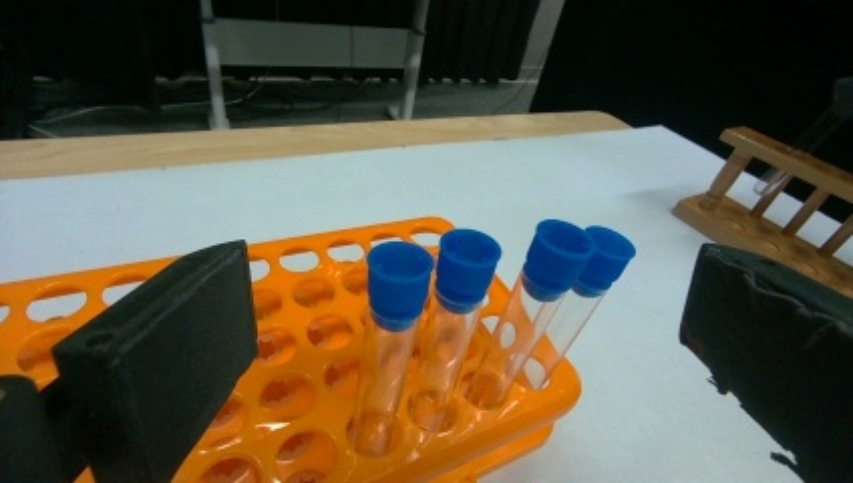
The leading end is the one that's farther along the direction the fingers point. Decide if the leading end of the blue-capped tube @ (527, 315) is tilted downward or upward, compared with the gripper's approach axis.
Down
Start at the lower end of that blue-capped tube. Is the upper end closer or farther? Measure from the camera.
Closer
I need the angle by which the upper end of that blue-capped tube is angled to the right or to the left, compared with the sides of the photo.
Right by 27 degrees
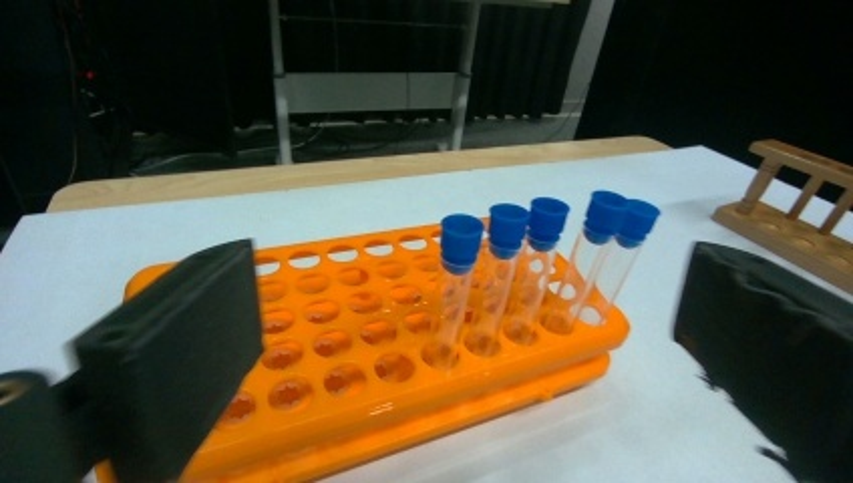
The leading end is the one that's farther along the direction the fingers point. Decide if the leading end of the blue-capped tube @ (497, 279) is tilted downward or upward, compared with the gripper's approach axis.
Down
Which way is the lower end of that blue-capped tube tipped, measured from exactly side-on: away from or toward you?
Away
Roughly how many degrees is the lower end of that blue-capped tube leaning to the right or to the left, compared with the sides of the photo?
Left by 12 degrees
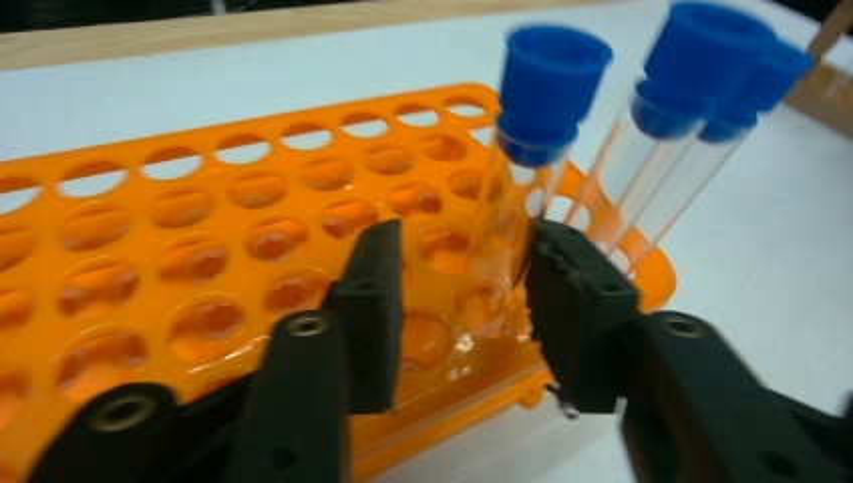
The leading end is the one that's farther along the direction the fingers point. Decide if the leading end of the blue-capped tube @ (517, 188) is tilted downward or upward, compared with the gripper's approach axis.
Down
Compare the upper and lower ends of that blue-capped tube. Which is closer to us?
Upper
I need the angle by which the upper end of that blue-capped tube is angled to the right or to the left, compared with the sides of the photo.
Right by 16 degrees
